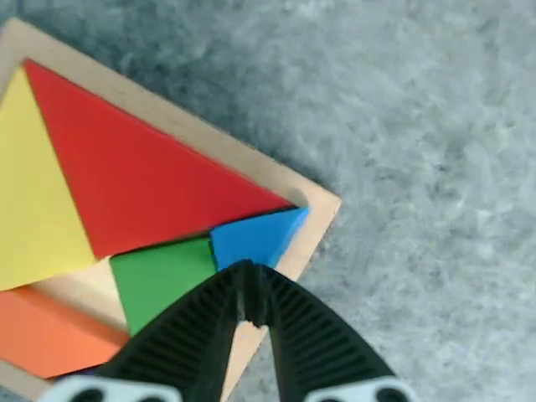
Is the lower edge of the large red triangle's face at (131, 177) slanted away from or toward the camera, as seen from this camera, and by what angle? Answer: 7 degrees away from the camera
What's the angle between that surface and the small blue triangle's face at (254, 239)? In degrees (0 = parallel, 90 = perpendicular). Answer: 5 degrees
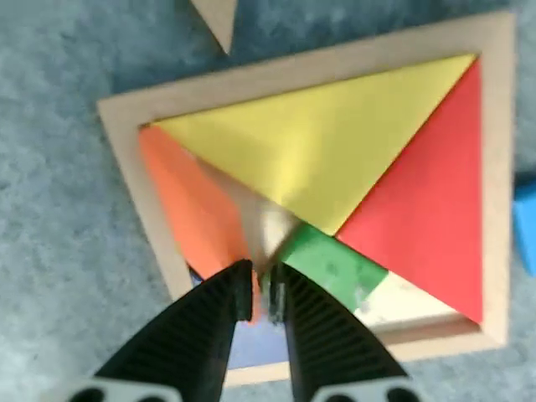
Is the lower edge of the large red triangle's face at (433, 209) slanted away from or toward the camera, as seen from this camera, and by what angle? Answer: 25 degrees away from the camera
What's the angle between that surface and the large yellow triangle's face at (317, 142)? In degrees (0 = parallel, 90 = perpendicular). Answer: 1 degree
